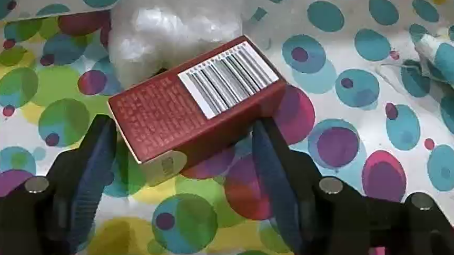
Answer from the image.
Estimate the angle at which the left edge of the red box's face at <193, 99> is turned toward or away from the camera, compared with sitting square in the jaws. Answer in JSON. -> {"direction": "away", "degrees": 2}
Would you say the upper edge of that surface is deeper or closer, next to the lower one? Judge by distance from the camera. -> Deeper
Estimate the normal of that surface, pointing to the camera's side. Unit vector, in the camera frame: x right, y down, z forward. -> (0.09, -0.39, -0.92)
